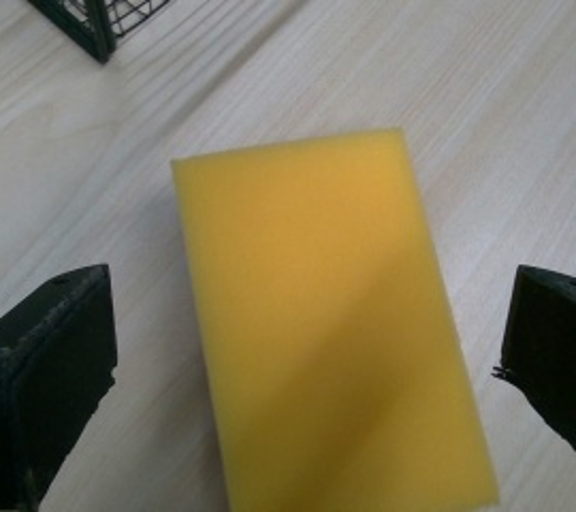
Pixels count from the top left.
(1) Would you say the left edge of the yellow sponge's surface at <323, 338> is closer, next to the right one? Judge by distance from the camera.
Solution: yes
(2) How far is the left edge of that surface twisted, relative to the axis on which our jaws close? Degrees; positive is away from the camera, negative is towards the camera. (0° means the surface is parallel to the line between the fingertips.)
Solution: -6
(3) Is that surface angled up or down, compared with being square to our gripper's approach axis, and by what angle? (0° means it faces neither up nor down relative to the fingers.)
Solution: up by 29°
